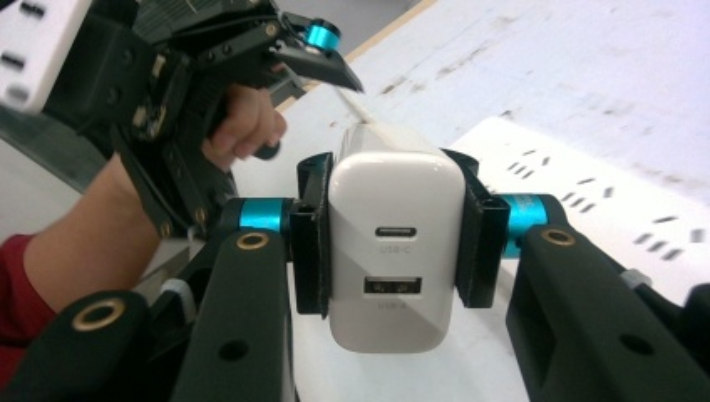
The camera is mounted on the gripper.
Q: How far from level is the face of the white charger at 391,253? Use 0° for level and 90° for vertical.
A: 64 deg
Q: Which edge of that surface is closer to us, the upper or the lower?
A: The upper edge
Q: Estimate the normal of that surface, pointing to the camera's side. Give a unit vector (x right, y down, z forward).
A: (-0.02, 0.28, -0.96)
